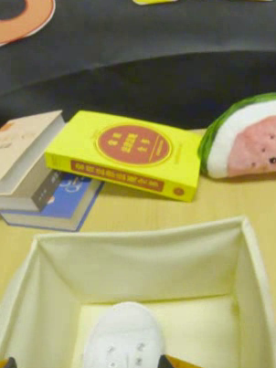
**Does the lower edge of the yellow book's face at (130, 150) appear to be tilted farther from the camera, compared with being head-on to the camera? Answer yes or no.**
no

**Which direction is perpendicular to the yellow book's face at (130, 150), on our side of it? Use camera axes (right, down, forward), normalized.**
x=0.14, y=-0.69, z=-0.71

